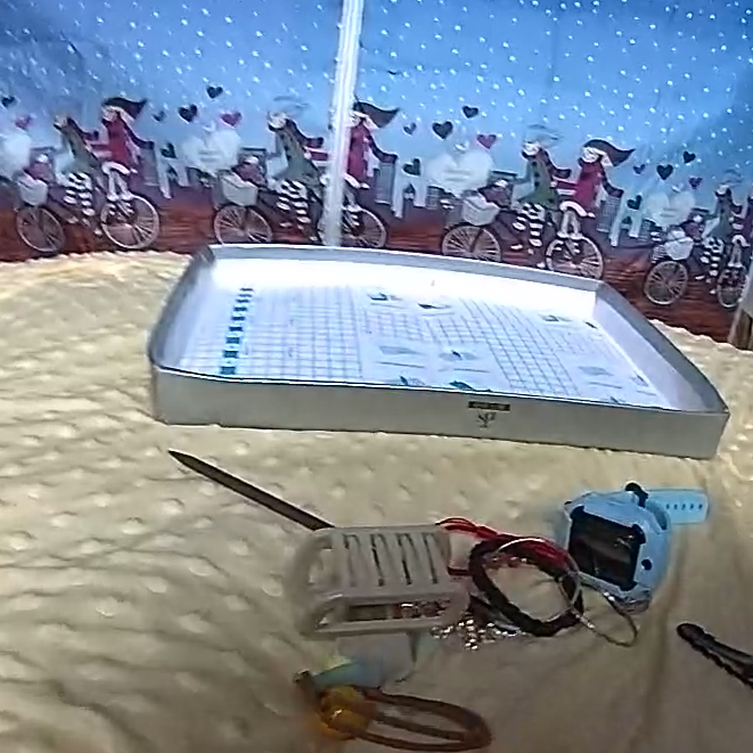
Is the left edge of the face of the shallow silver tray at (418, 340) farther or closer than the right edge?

closer

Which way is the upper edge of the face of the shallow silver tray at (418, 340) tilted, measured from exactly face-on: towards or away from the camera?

away from the camera

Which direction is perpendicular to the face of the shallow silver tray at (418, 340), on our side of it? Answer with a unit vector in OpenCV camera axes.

x=0.12, y=-0.88, z=-0.46

